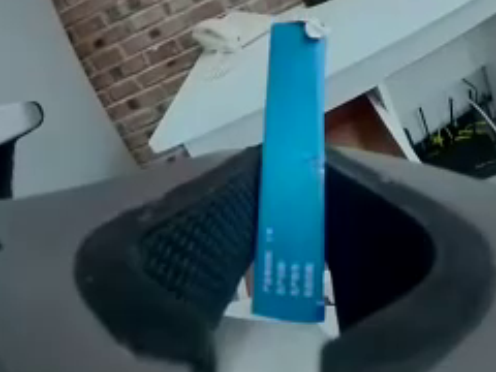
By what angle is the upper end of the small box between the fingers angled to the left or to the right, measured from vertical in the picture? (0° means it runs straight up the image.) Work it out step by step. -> Ends: upper (296, 21); lower (287, 321)
Result: right by 2°
